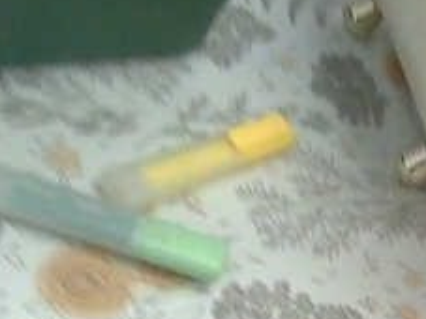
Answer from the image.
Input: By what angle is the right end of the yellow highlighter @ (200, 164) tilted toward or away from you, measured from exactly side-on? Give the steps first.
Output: Ends: right (291, 127); left (105, 203)
Axis, left to right (right, down, forward): (0.81, -0.36, 0.47)
Result: 27° away from me
